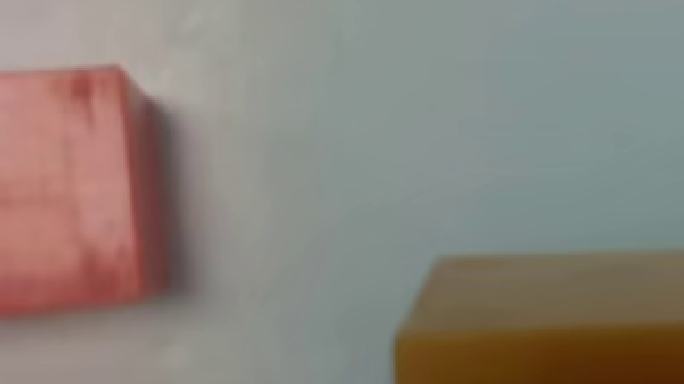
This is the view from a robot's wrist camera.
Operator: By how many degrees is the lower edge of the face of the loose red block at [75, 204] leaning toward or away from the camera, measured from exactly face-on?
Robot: 4 deg toward
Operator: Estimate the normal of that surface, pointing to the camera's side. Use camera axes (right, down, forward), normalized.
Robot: [0.07, -0.07, -0.99]
